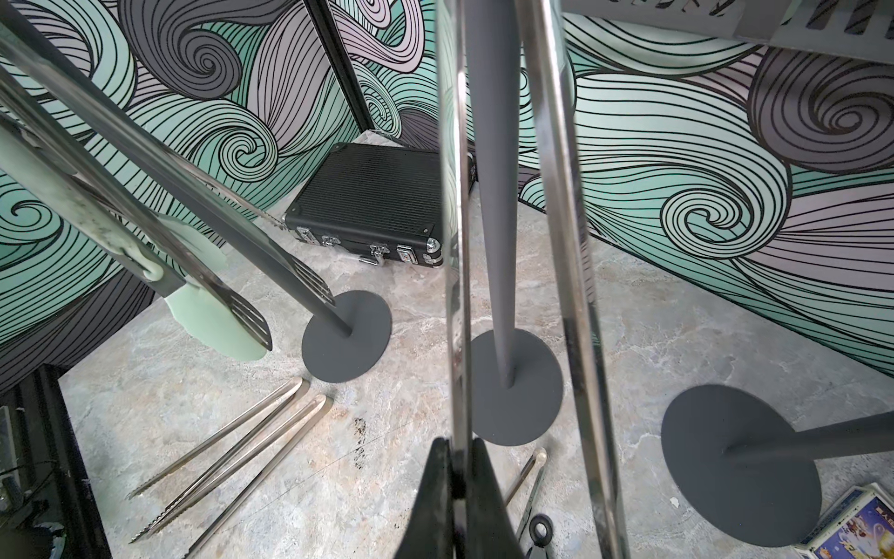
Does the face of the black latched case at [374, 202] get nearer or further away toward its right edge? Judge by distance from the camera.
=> Nearer.
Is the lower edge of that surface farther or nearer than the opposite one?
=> Nearer.
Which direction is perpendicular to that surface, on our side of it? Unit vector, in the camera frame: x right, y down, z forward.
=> [-0.14, -0.53, -0.83]
